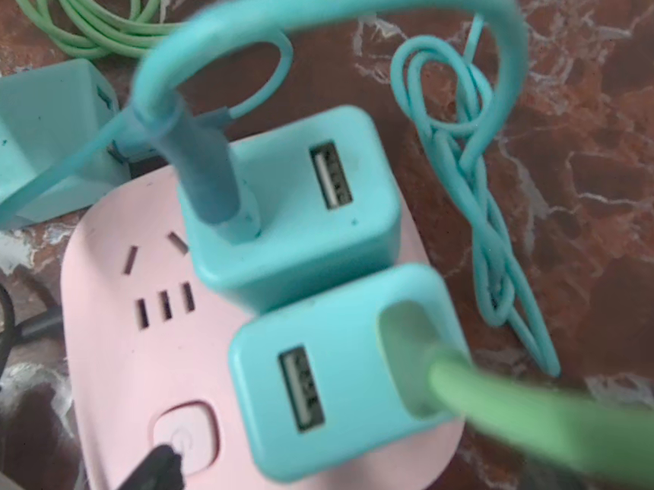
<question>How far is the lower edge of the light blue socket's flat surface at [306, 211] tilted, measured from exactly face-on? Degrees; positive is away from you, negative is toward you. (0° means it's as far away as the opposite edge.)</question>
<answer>-13</answer>
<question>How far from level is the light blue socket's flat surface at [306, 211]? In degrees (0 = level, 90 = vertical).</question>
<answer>1 degree</answer>
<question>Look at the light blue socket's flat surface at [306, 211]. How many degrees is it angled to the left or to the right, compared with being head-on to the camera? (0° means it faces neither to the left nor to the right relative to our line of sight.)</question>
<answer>To the left by 7 degrees</answer>
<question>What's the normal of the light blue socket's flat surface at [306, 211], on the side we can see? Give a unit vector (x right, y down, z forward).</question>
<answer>x=-0.08, y=-0.16, z=-0.98</answer>
